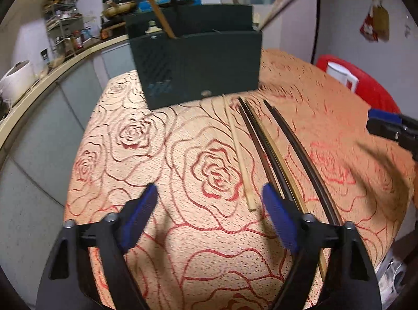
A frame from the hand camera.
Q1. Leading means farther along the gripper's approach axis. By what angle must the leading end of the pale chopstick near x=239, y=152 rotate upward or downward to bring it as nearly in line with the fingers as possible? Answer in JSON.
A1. {"turn": "down", "degrees": 31}

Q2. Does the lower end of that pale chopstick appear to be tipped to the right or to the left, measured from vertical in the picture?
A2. right

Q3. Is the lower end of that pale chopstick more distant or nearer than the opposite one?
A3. nearer

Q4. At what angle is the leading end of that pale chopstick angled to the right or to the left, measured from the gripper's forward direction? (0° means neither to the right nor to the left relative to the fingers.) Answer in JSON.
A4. {"direction": "left", "degrees": 5}

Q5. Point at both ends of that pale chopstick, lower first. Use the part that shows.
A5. x=252, y=211 and x=222, y=94

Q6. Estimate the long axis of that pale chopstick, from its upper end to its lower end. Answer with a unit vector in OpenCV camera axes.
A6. x=0.07, y=0.77, z=-0.64

